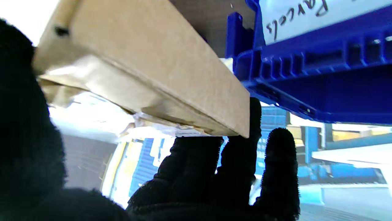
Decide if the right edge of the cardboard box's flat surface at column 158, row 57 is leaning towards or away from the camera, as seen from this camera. Away from the camera
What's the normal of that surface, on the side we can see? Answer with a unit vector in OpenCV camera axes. x=0.75, y=-0.05, z=-0.66
